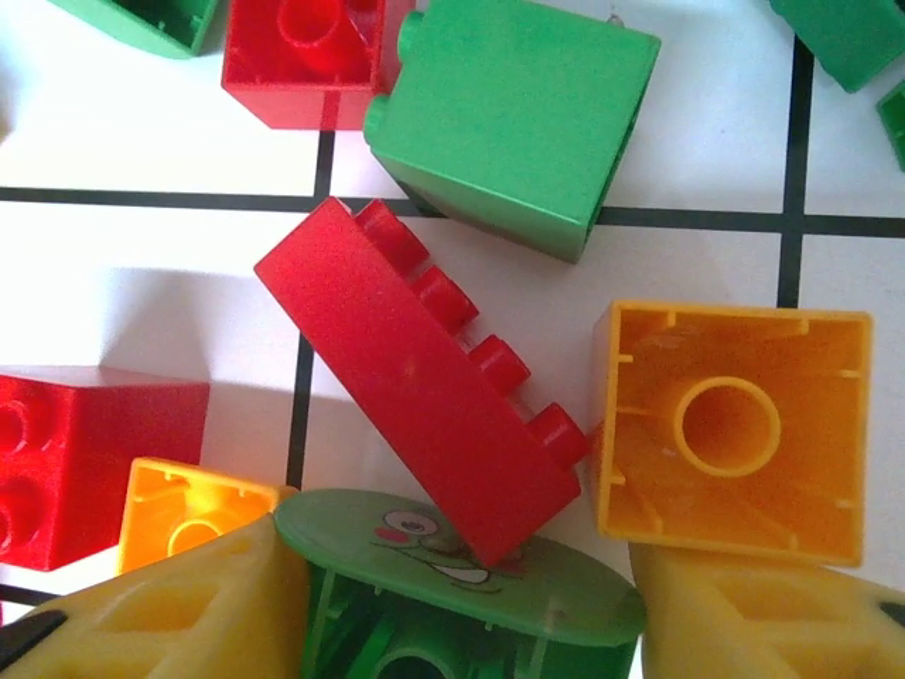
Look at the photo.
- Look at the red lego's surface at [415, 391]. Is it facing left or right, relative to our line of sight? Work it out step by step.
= Normal (right, down, forward): [-0.17, -0.05, -0.98]
Result: left
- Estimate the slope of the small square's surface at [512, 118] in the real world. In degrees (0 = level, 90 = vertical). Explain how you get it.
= Normal (right, down, forward): [-0.17, -0.03, -0.98]
Up: [-0.18, -0.06, -0.98]
Result: 1°
